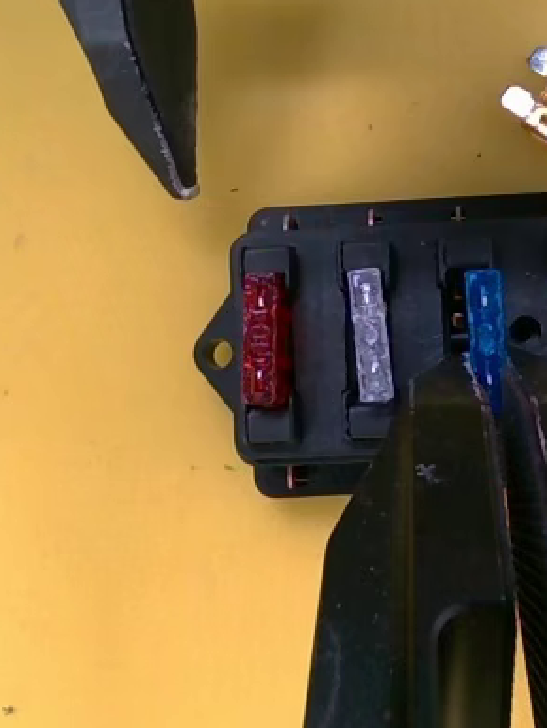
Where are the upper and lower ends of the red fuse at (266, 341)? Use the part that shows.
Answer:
(266, 272) and (266, 410)
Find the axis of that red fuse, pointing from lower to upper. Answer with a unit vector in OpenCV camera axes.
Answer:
(-0.01, -1.00, 0.09)
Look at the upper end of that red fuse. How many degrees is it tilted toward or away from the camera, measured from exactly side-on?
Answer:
7 degrees away from the camera
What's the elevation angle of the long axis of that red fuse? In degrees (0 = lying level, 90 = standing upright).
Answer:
1 degree
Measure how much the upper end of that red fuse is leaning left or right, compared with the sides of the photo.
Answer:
0 degrees
